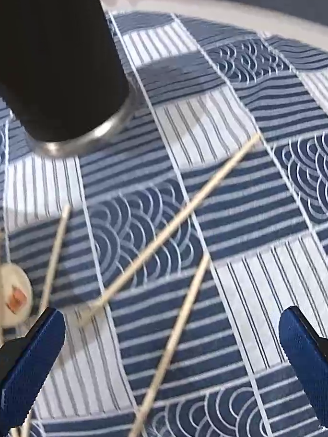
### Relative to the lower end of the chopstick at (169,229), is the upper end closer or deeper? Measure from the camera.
Deeper.

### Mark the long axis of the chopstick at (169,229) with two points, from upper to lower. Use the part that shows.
(259,133) and (79,325)

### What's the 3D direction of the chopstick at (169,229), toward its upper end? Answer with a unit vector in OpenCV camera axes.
[0.68, -0.71, 0.18]

